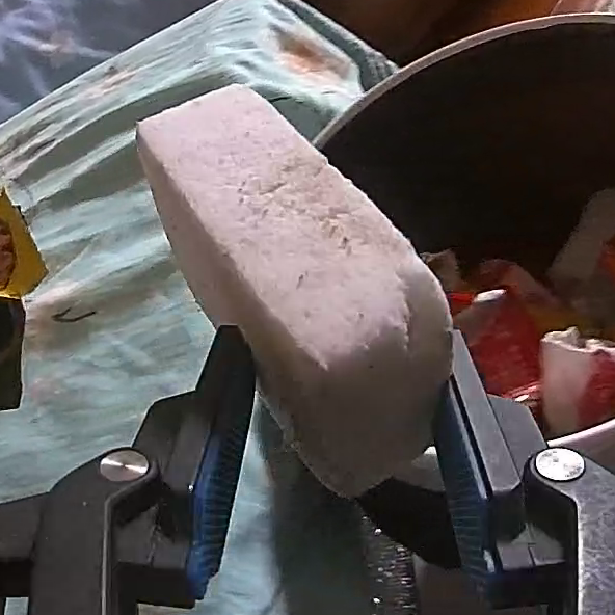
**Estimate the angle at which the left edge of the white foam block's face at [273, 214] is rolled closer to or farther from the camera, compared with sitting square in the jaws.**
farther by 6 degrees

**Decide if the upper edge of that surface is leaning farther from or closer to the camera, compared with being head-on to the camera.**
farther

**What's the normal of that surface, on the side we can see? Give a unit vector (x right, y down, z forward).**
[-0.13, -0.52, -0.84]

